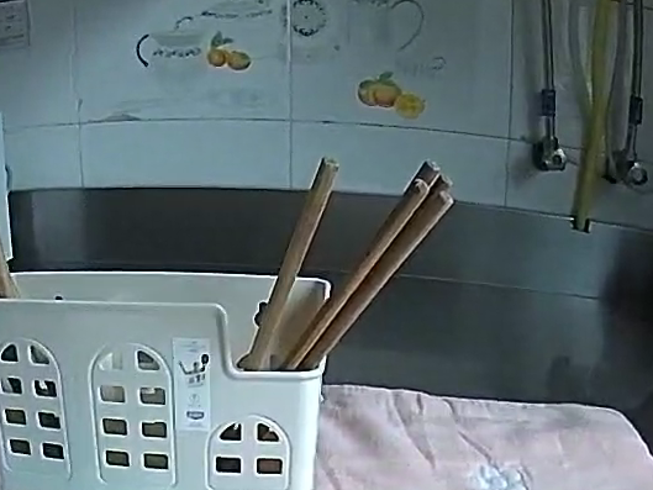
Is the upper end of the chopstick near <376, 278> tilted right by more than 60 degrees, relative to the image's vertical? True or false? false
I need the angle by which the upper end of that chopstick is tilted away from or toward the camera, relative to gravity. toward the camera by 26 degrees
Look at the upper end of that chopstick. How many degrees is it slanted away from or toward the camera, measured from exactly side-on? toward the camera by 35 degrees
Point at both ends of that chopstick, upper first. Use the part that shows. <452, 184> and <299, 373>
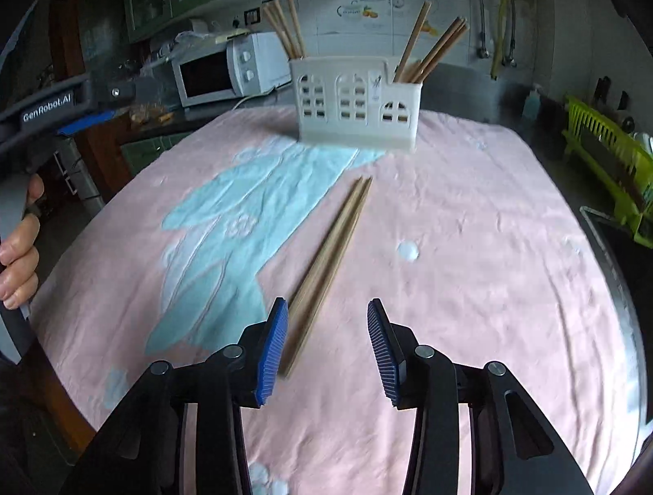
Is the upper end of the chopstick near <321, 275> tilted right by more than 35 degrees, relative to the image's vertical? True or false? false
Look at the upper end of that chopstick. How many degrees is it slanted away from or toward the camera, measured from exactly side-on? away from the camera by 39 degrees
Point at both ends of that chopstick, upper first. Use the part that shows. <366, 176> and <276, 373>
